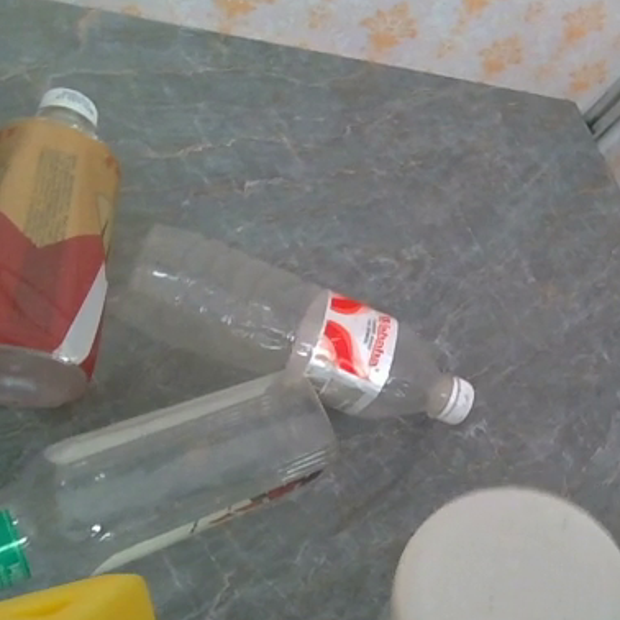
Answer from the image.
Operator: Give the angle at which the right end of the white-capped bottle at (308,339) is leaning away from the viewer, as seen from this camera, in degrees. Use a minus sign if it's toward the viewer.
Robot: 14
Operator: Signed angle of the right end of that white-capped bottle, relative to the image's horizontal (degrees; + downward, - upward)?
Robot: 23
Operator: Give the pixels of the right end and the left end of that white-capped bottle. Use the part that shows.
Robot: (471,407) and (127,263)
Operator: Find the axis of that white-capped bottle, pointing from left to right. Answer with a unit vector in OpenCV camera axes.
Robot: [0.89, 0.39, 0.22]
